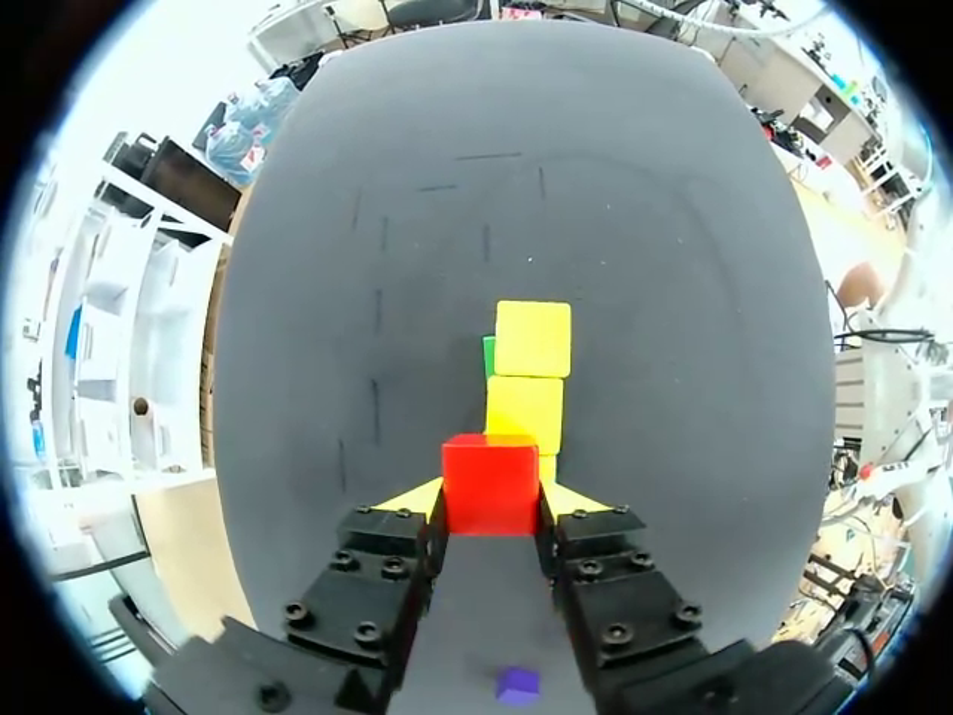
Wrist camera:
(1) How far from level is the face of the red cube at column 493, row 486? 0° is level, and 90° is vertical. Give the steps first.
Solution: Normal (right, down, forward): (-0.09, -0.33, -0.94)
Up: (-0.13, -0.12, -0.98)
Result: 13°.
